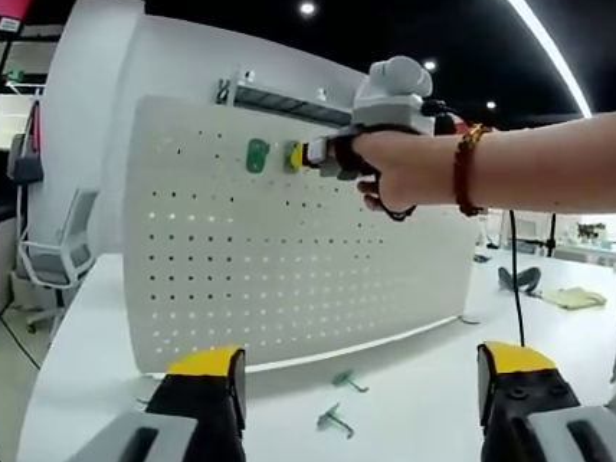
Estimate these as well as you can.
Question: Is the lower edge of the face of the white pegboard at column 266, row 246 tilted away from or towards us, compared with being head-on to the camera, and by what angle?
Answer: 12° away from us

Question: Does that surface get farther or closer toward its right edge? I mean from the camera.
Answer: Farther

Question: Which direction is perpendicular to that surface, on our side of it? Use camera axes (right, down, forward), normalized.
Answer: [0.47, 0.16, -0.87]

